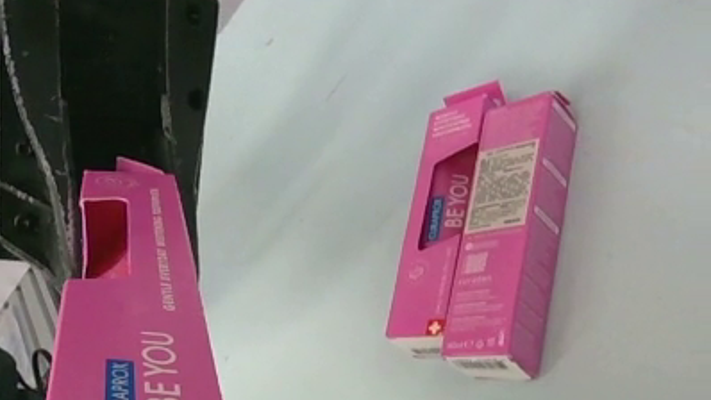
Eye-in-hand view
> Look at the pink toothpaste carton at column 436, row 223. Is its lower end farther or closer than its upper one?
closer
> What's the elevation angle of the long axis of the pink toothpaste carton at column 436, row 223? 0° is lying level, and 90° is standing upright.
1 degree
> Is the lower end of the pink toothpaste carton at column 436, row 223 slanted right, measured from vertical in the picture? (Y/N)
N
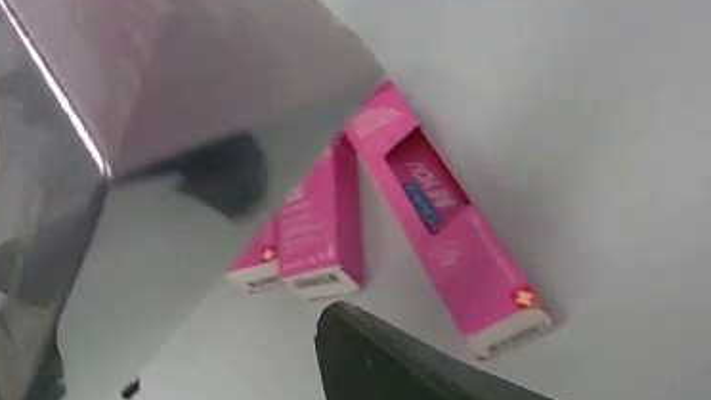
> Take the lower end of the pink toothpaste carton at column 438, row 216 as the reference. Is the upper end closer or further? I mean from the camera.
further
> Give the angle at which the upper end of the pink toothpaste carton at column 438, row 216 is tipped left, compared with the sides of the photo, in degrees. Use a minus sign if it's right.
32
